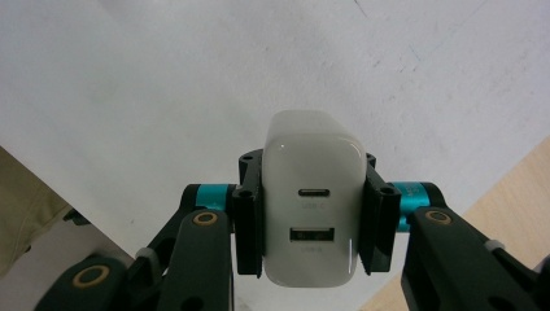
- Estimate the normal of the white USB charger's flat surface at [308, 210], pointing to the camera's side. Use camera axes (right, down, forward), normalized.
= (0.01, 0.27, -0.96)
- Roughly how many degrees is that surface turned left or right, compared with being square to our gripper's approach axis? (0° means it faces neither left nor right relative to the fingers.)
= 0°.
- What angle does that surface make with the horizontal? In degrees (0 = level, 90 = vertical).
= 10°.
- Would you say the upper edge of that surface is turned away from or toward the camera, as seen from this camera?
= Toward.
